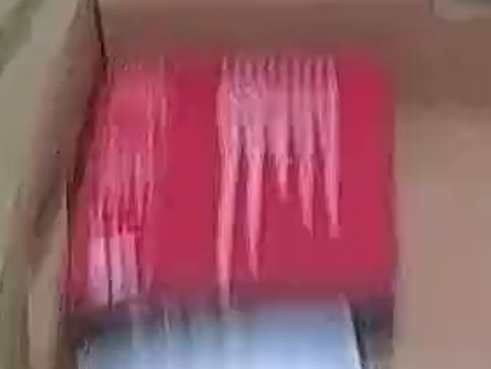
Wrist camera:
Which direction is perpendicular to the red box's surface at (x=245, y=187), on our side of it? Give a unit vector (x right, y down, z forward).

(-0.05, -0.68, -0.73)

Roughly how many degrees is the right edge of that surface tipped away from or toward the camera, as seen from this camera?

Toward by 4°.

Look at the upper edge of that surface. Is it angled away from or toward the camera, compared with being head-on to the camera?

Away.

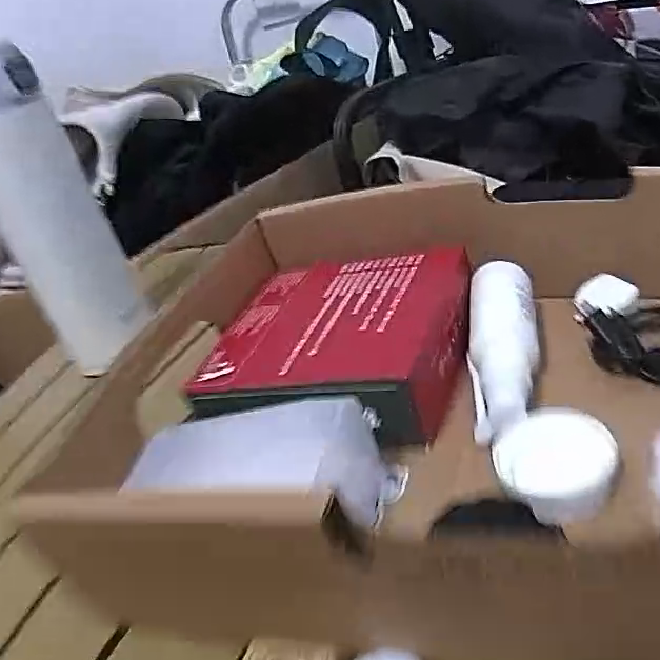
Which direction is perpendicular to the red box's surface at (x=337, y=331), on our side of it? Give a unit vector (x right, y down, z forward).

(-0.31, -0.82, -0.48)

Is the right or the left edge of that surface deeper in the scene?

Left.

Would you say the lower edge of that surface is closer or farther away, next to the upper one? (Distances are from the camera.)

Closer.

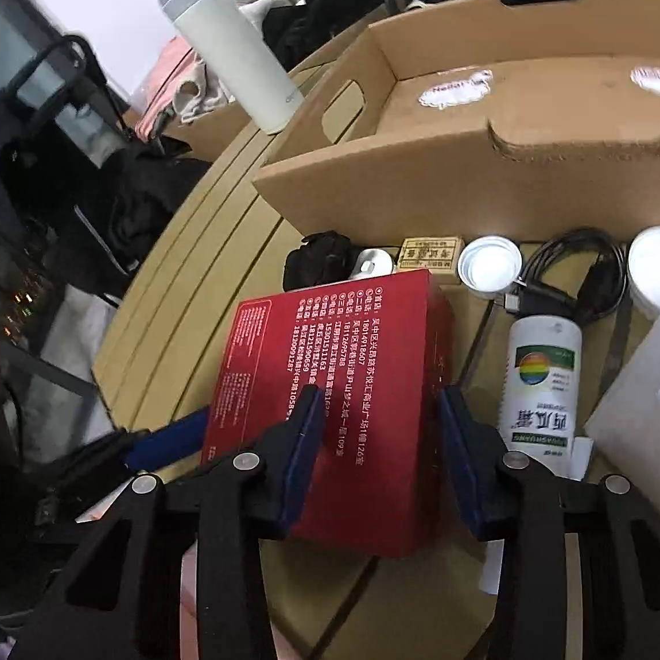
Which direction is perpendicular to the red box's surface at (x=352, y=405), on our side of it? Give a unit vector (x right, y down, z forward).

(-0.52, -0.42, -0.75)

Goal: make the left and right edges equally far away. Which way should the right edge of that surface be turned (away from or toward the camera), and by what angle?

Turn it away from the camera by 29°.

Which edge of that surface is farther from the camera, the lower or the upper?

Upper.

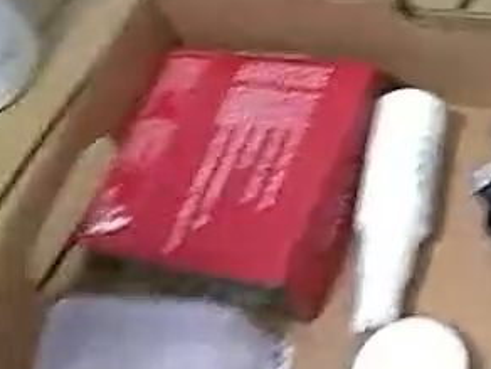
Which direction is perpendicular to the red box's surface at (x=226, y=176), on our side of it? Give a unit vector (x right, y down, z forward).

(-0.37, -0.53, -0.76)

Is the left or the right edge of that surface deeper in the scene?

Left.

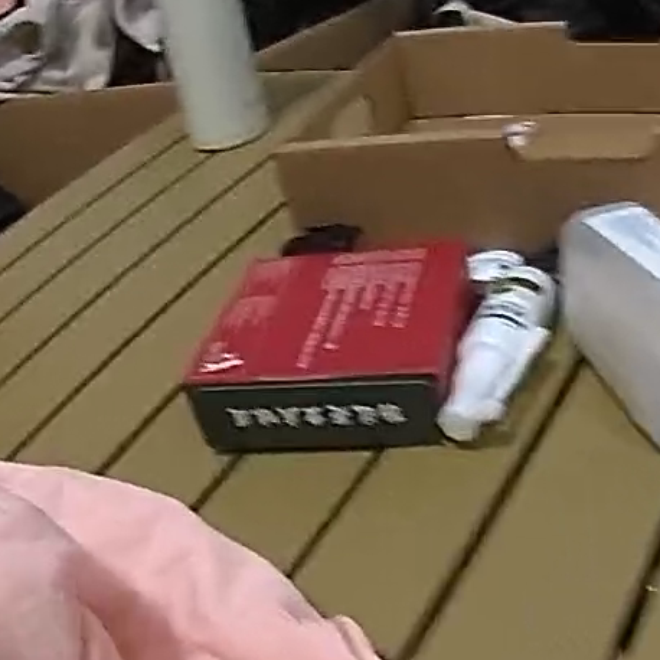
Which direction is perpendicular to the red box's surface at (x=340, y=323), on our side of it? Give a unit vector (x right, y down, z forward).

(-0.21, -0.82, -0.53)

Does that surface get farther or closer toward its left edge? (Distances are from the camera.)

Farther.

